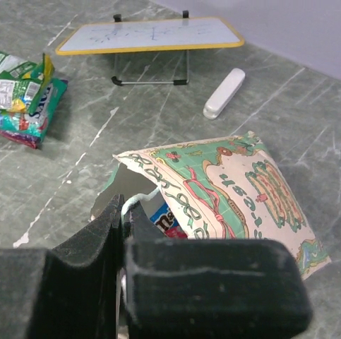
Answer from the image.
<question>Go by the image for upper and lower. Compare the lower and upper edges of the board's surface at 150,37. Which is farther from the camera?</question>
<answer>upper</answer>
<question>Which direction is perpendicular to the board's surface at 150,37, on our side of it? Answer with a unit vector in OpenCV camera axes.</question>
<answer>[0.01, -0.78, -0.62]</answer>
